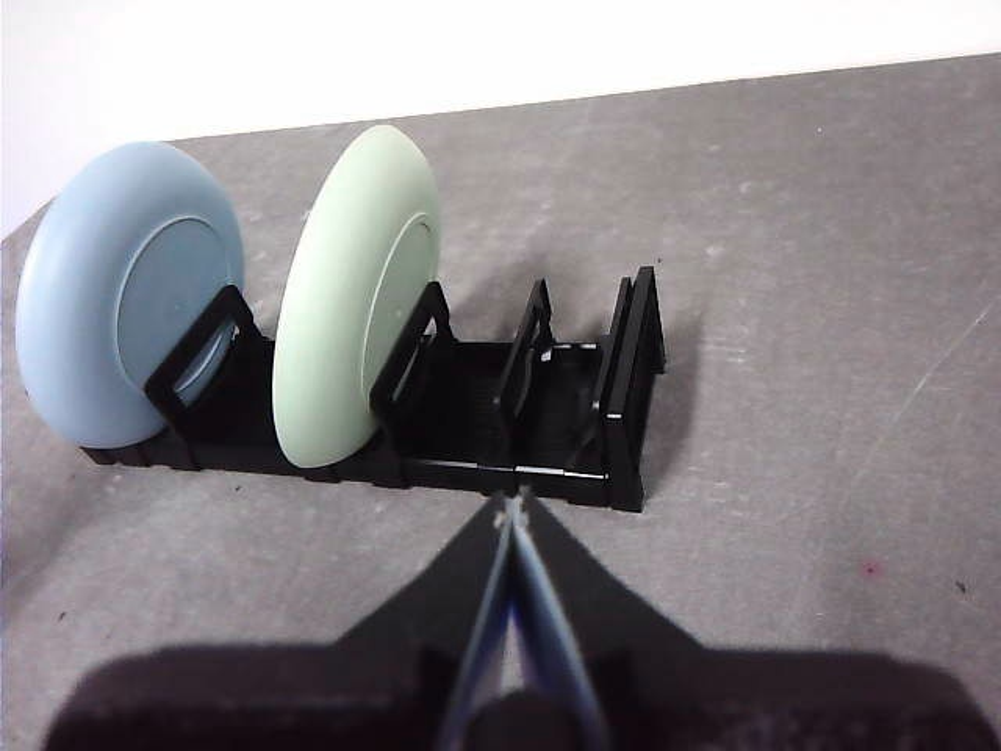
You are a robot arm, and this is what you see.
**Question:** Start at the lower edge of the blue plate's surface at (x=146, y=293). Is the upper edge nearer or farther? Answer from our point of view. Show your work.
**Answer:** Normal (right, down, forward): [0.95, 0.26, -0.15]
Result: nearer

